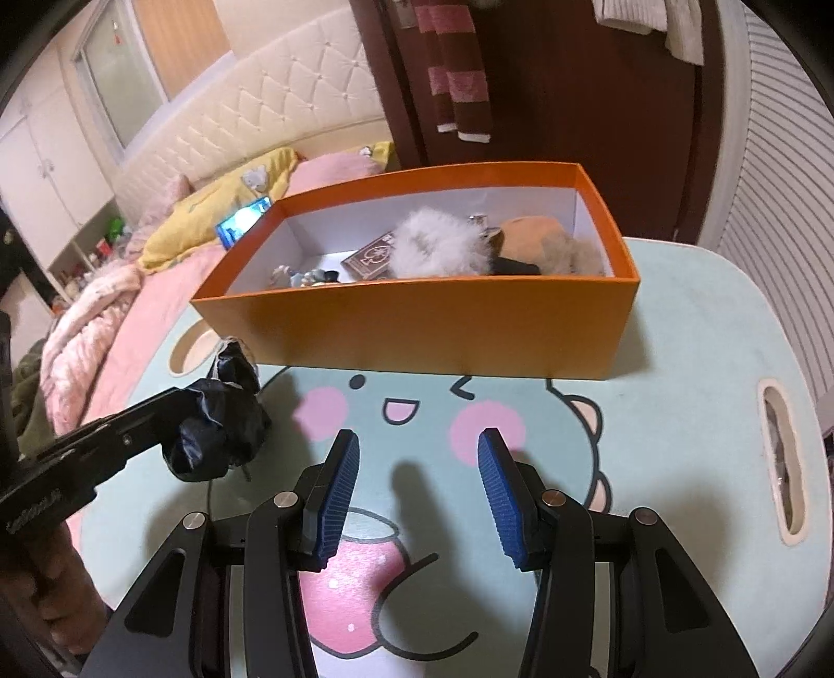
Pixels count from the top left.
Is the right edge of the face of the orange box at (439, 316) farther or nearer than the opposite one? nearer
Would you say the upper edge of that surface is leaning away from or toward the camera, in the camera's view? toward the camera
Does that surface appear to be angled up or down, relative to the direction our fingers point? down
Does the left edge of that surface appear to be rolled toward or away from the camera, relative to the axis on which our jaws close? away from the camera
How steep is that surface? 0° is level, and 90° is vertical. 89 degrees
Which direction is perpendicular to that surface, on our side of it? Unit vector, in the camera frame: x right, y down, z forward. x=-0.18, y=0.77, z=-0.61
